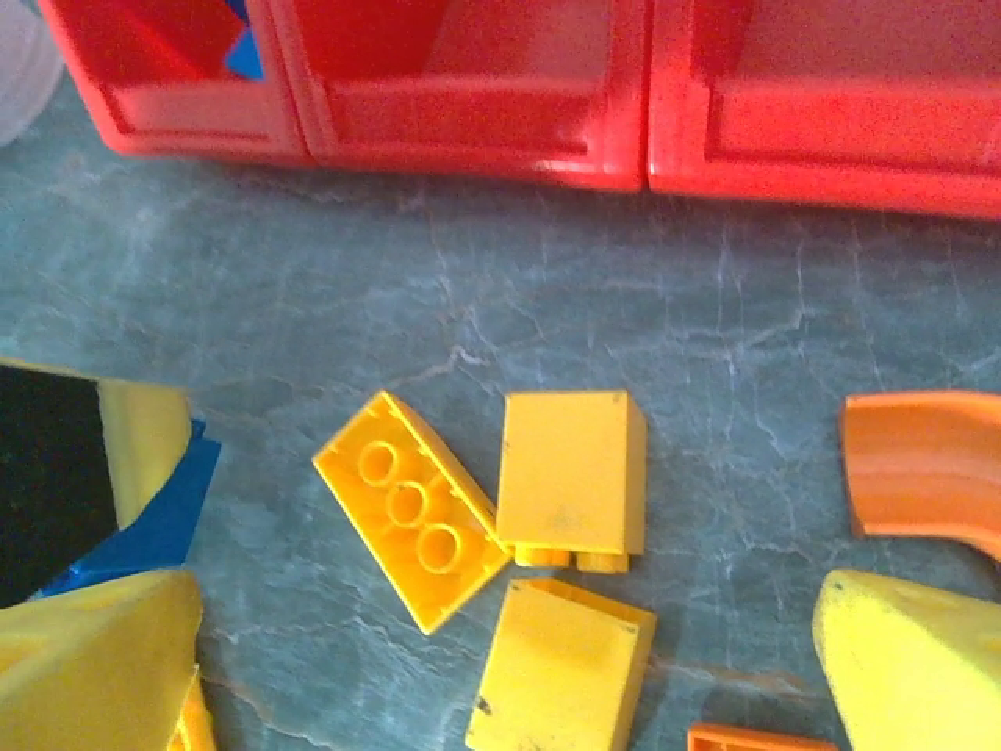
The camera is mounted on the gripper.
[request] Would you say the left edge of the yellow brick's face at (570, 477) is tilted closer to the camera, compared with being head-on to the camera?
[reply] no
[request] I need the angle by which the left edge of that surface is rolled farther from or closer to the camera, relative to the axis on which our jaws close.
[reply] farther by 20°
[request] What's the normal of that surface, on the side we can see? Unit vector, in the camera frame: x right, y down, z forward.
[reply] (-0.35, -0.27, -0.90)
